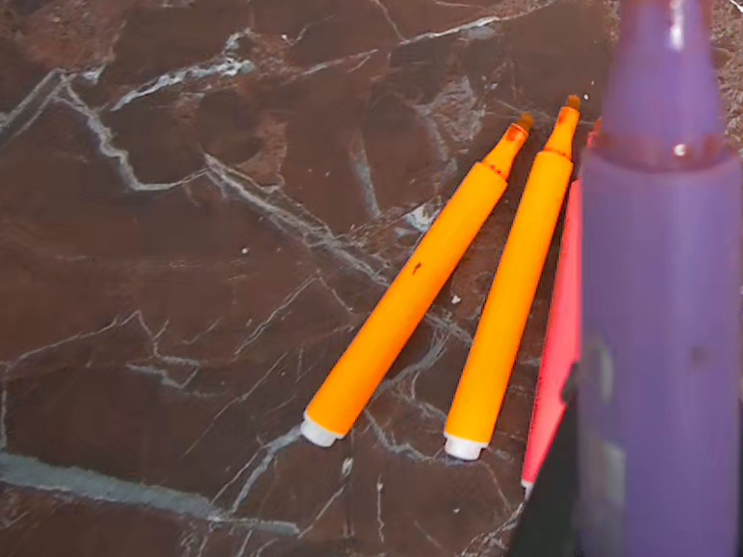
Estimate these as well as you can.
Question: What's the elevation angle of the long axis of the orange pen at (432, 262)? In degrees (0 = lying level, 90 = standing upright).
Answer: 0°

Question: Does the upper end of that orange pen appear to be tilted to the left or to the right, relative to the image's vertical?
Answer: Right

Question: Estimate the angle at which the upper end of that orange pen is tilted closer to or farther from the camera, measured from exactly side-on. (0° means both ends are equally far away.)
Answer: Closer by 1°

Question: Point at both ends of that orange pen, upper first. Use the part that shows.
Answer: (530, 115) and (311, 442)

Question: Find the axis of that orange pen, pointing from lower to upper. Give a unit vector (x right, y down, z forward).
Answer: (0.56, -0.82, -0.08)

